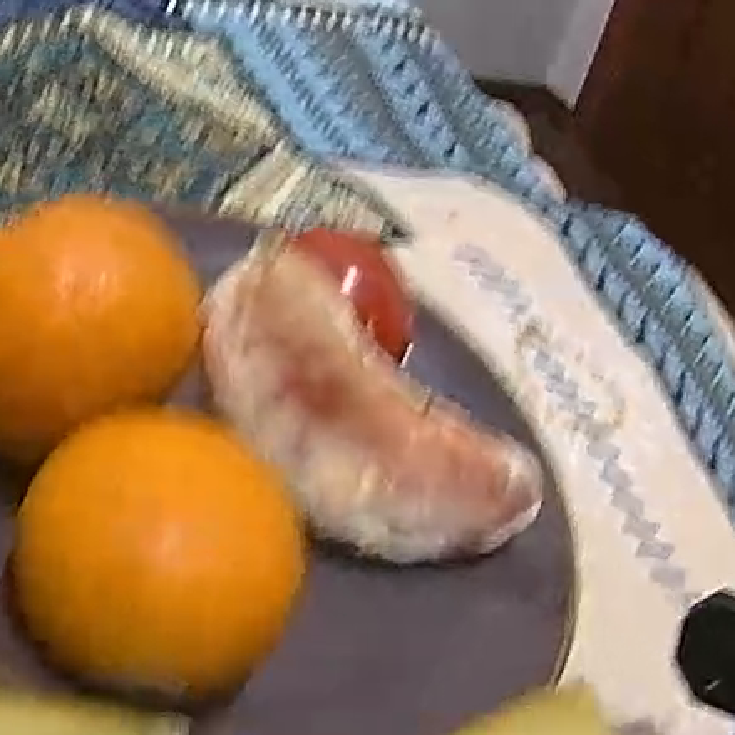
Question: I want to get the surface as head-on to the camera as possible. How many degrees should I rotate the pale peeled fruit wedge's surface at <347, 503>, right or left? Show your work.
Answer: Normal (right, down, forward): [0.34, 0.08, -0.94]
Result: Turn it left by 19°

